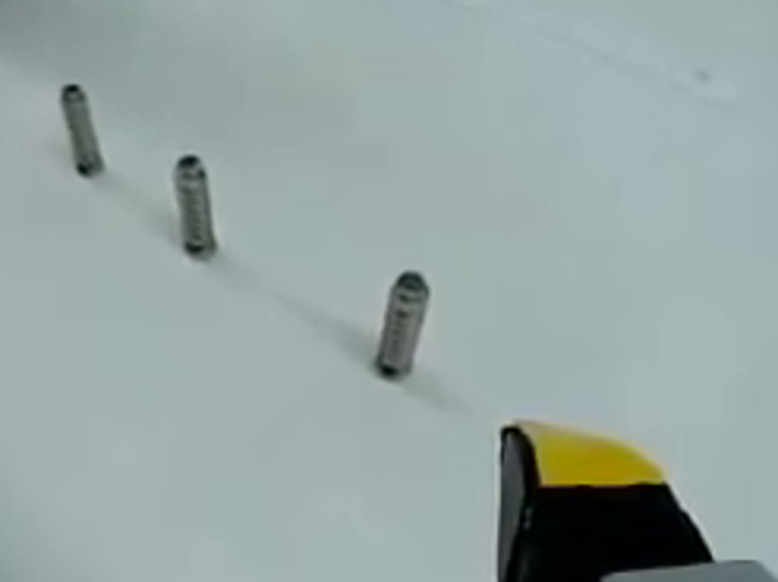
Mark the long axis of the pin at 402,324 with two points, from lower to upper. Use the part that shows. 390,376 and 414,272
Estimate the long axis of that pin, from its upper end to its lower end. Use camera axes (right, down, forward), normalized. (-0.11, 0.64, 0.76)
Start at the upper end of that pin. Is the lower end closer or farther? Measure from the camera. farther
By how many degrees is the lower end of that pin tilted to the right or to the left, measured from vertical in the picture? 13° to the left
